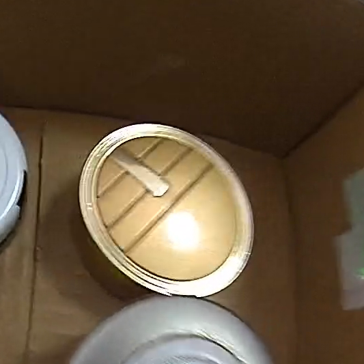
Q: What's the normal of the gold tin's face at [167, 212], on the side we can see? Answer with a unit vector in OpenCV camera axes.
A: x=0.35, y=-0.41, z=-0.84
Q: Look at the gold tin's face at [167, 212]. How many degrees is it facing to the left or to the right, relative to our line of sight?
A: Right by 20°.
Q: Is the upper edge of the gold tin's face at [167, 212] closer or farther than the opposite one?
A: Farther.
